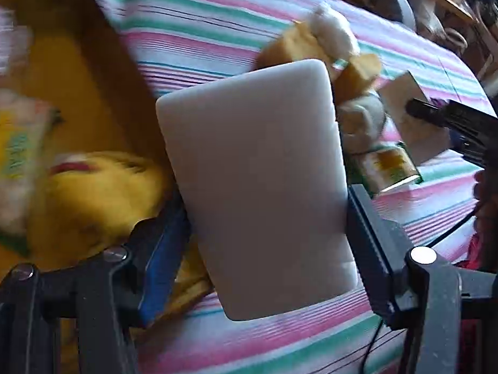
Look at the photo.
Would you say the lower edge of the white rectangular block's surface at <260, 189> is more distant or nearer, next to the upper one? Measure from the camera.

More distant

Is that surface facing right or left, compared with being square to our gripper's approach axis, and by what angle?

Right by 3°

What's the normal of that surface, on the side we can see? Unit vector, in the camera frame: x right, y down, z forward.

(0.01, 0.35, -0.94)

